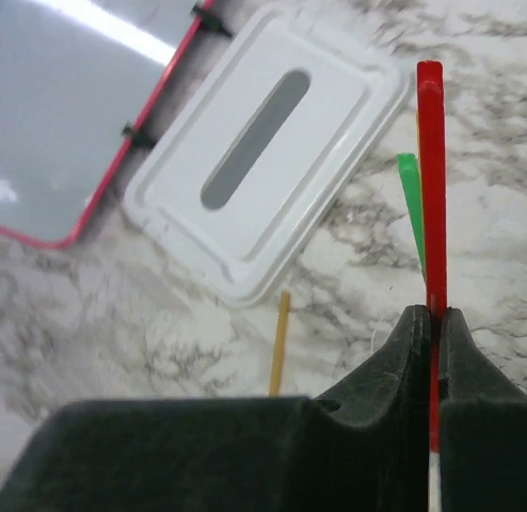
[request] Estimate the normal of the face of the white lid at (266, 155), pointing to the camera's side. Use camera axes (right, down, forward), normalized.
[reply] [-0.56, -0.21, -0.80]
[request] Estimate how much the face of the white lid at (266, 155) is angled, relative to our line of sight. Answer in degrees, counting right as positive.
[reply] -36
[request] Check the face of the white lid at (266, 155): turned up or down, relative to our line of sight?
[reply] up
